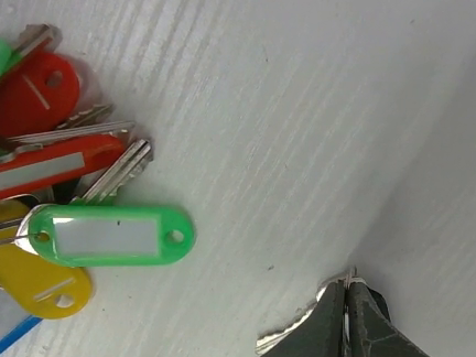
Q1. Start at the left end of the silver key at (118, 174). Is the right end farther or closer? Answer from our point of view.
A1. Closer.

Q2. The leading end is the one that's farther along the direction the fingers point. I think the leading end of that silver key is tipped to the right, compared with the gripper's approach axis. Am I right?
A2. Yes.

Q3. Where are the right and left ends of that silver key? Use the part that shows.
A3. (152, 145) and (83, 206)

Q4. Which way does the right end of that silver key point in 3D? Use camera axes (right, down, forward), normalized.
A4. [0.74, -0.65, -0.17]

